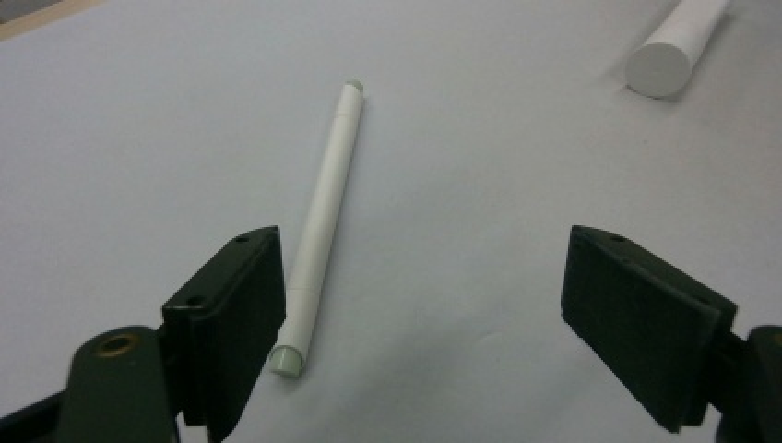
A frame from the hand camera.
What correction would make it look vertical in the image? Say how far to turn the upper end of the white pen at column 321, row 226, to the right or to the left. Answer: turn it left by 14 degrees
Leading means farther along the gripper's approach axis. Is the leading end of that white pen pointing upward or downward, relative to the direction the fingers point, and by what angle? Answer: up by 39 degrees
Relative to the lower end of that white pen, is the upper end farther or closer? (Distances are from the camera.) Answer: farther
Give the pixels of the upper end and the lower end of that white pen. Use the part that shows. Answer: column 356, row 80 and column 285, row 376
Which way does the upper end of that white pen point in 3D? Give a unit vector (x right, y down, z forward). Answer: [0.11, -0.83, 0.54]
